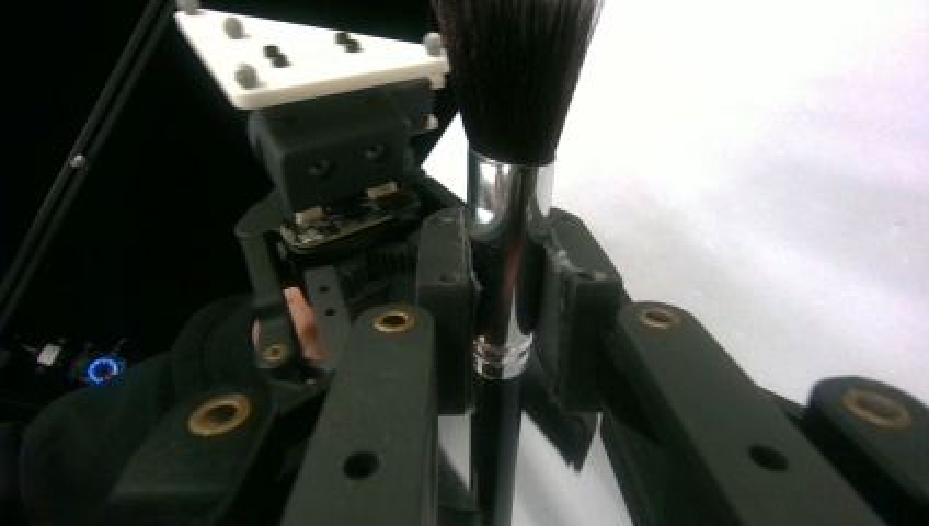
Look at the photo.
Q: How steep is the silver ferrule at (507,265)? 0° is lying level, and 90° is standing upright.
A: 36°
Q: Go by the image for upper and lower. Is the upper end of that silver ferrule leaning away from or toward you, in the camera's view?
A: toward
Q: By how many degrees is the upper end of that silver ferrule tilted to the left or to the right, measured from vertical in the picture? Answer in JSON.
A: {"direction": "right", "degrees": 2}
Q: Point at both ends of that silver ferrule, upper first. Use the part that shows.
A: (511,152) and (504,377)
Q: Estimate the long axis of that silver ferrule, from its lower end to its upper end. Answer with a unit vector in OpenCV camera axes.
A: x=0.00, y=-0.94, z=-0.35
